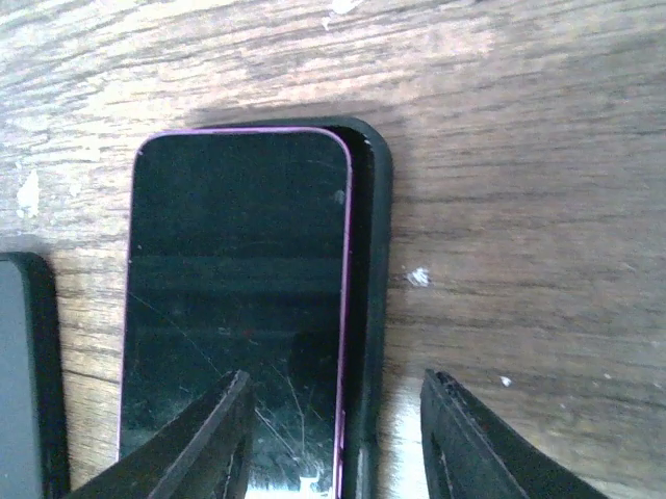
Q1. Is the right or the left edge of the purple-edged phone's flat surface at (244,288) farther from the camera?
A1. left

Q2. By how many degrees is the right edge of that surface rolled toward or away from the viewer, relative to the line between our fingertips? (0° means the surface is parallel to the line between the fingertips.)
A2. 15° toward

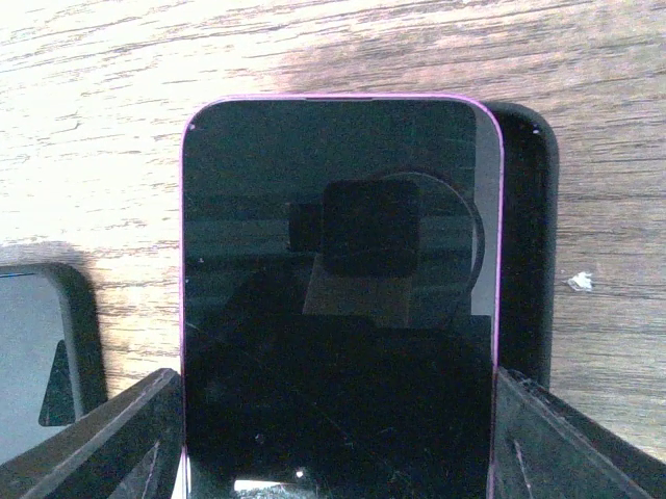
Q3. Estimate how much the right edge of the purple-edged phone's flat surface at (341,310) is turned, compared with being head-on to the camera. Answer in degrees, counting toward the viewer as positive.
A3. 2

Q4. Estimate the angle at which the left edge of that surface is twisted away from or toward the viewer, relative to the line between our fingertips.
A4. 2° away

